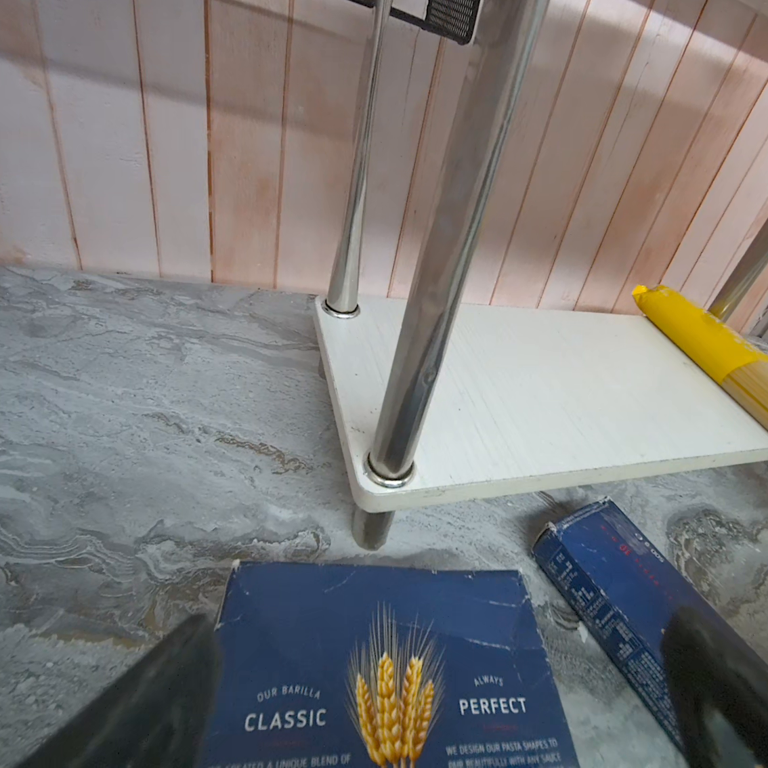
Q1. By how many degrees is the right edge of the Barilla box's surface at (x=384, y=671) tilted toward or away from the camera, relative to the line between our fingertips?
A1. 14° away.

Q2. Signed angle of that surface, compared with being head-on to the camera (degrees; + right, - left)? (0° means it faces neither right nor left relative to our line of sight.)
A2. 9

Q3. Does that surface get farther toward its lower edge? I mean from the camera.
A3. No.

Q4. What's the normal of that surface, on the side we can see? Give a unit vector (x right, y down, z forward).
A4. (0.16, -0.77, -0.61)

